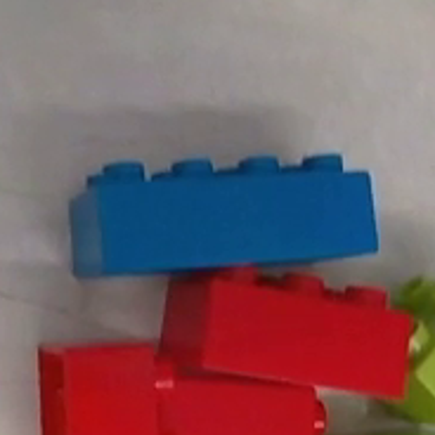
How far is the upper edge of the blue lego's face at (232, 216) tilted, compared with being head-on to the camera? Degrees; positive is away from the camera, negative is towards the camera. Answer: 7
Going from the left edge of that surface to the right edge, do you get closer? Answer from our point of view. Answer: nope
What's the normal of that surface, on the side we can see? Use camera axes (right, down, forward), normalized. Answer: (0.34, -0.11, -0.93)
